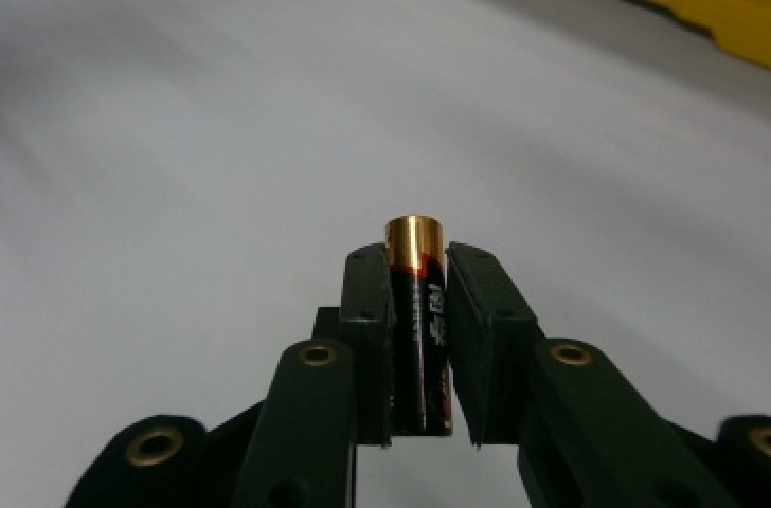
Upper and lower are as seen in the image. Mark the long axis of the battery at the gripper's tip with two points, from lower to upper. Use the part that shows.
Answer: (425,435) and (414,216)
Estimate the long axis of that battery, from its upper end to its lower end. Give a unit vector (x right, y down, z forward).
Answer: (0.02, 0.91, -0.42)
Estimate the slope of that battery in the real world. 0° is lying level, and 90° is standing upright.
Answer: 6°
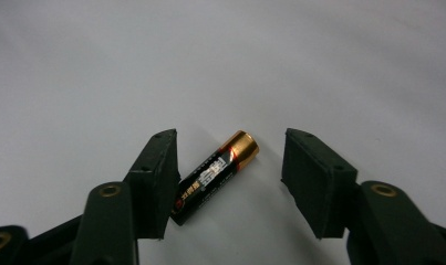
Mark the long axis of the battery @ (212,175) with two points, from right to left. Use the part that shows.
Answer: (252,138) and (170,215)
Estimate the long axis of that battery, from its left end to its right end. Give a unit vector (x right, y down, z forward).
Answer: (0.71, -0.63, 0.31)
